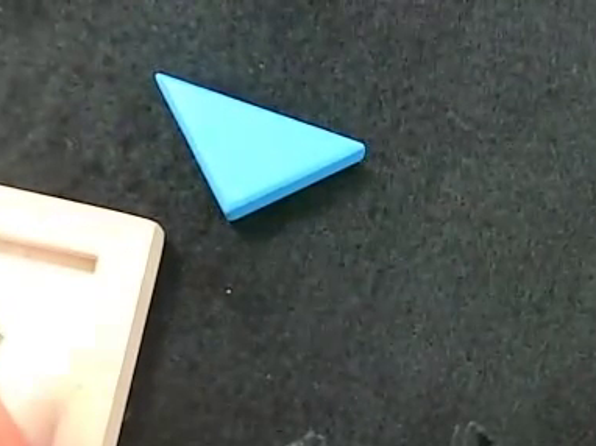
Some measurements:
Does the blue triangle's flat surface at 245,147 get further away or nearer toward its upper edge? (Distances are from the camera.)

further away

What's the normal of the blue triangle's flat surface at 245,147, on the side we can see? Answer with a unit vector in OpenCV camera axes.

[-0.02, -0.29, -0.96]

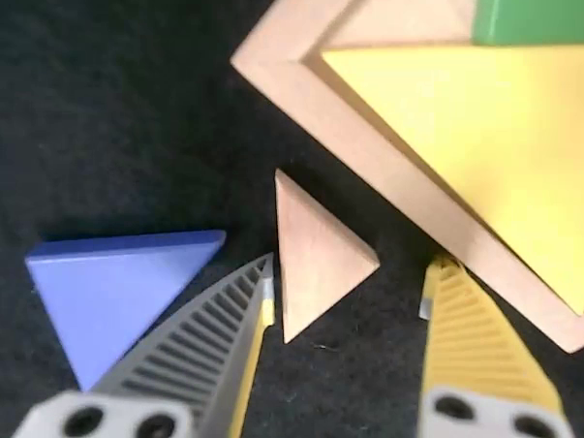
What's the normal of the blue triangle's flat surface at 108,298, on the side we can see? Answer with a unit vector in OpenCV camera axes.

[0.01, 0.48, -0.88]

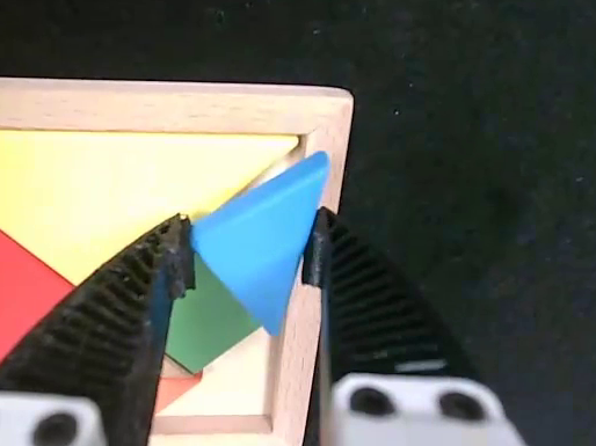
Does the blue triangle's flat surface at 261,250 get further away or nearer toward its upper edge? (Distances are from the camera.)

nearer

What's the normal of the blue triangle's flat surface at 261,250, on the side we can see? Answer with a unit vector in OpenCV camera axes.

[0.24, 0.43, -0.87]

